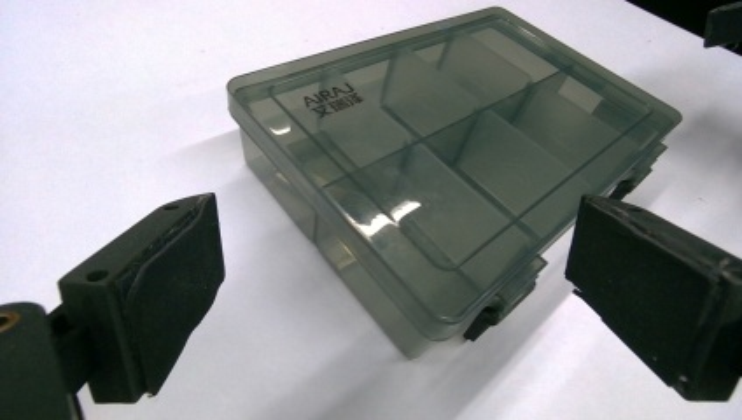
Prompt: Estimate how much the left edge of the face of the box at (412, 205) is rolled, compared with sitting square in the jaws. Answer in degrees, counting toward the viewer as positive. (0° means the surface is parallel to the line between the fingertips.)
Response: 10

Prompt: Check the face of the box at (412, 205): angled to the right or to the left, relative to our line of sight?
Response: Right.

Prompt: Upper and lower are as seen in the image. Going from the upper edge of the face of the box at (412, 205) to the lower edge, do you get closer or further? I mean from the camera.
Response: Closer.

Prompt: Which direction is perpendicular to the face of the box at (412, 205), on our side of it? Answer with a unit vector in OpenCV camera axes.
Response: [0.17, -0.64, -0.75]

